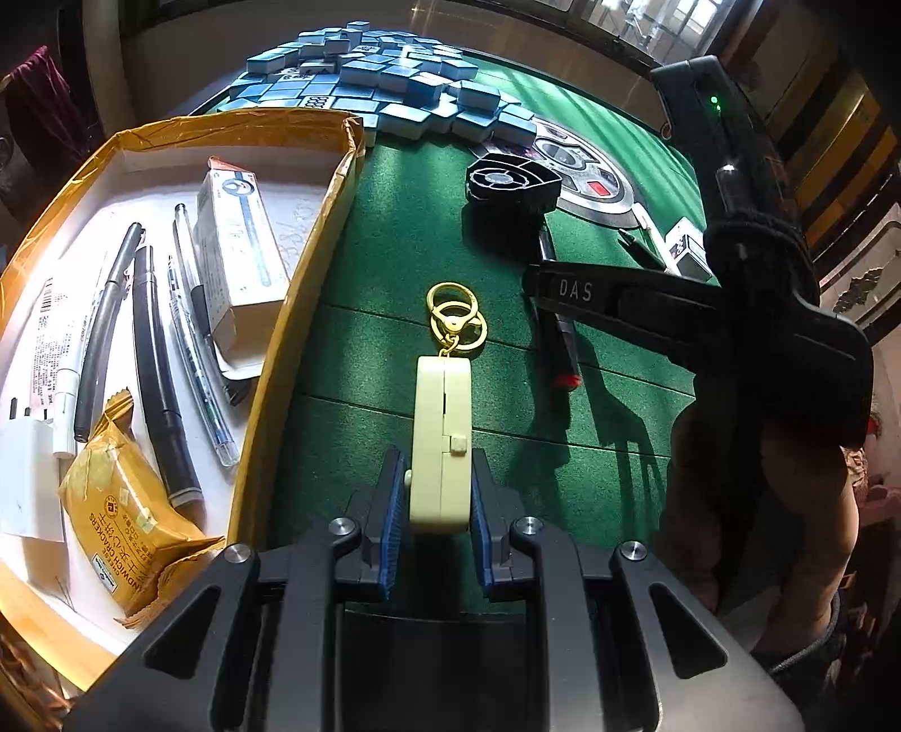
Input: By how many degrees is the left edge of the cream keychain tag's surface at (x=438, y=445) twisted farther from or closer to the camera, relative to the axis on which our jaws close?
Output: Closer by 6°.
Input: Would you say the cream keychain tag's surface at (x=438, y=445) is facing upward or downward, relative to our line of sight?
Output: Up.
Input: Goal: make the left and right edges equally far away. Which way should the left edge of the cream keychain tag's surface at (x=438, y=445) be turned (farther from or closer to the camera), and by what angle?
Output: Turn it farther from the camera by 8°.
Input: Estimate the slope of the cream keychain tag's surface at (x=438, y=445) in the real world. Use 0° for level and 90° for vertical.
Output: 6°.
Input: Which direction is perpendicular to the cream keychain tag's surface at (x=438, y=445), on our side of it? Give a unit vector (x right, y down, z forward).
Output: [0.16, -0.47, -0.87]
